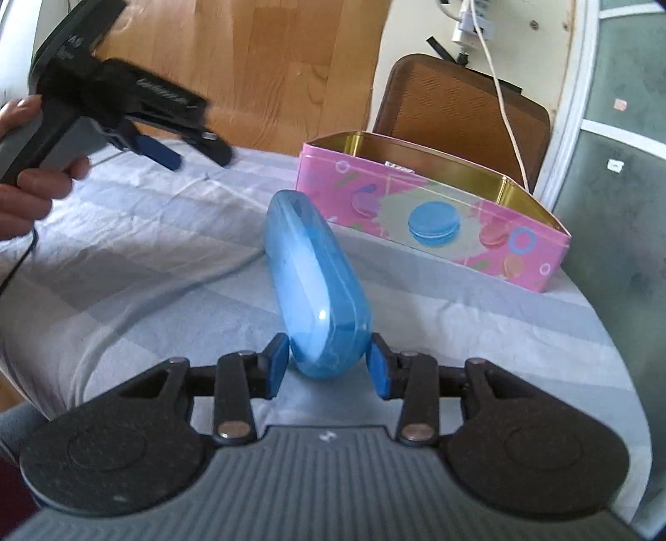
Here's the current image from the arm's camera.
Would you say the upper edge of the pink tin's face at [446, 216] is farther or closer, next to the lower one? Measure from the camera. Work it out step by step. Normal (right, down, forward): (-0.27, 0.47, -0.84)
Result: Closer.
